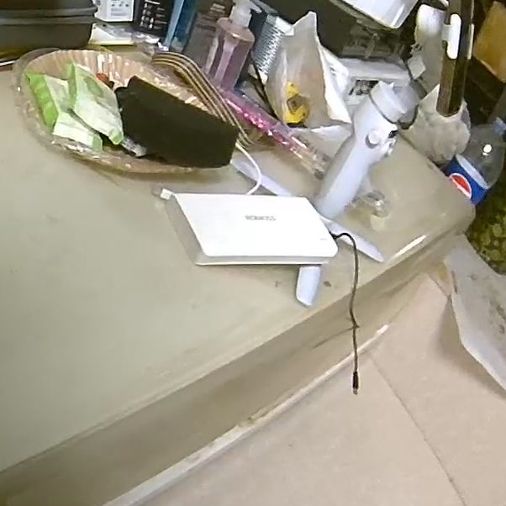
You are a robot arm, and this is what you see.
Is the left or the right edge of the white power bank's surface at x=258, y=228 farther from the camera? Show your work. Normal (right, down, forward): x=0.38, y=-0.66, z=-0.65
Result: The right edge
